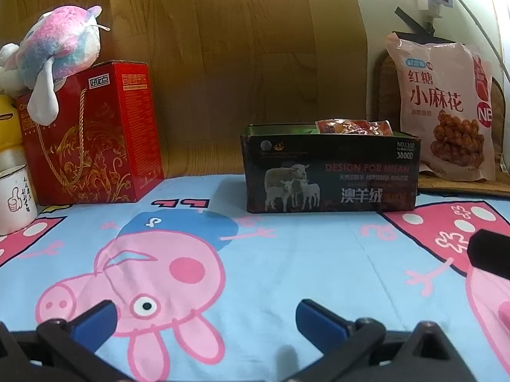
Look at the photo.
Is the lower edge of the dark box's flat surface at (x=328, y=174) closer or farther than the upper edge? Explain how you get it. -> Normal (right, down, forward): [-0.02, 0.30, -0.95]
Result: Farther
